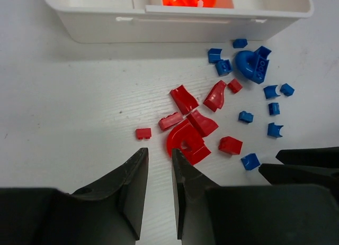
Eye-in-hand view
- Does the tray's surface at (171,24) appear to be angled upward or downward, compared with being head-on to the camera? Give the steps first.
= Normal (right, down, forward): (0.14, 0.99, -0.07)
Result: Down
